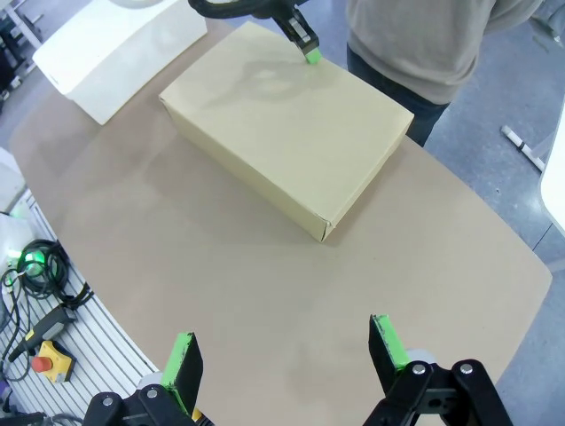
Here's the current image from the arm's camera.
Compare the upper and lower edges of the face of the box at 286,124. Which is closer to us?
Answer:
The lower edge
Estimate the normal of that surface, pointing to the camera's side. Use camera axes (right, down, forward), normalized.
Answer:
(-0.05, -0.28, -0.96)
